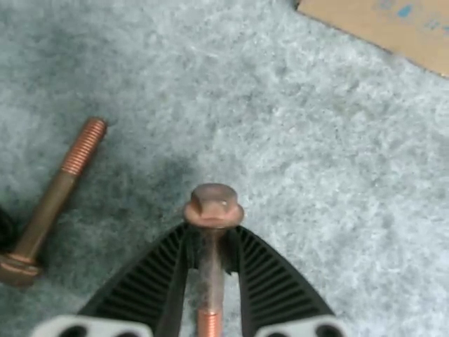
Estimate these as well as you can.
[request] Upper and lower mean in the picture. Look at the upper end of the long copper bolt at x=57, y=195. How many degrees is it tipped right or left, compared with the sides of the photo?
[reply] Right by 28°
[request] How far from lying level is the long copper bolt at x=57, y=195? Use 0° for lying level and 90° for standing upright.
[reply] 4°
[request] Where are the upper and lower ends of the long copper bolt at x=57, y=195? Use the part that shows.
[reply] x=99, y=118 and x=9, y=284
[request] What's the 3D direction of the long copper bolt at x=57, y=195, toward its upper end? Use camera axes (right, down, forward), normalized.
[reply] x=0.34, y=-0.89, z=0.30
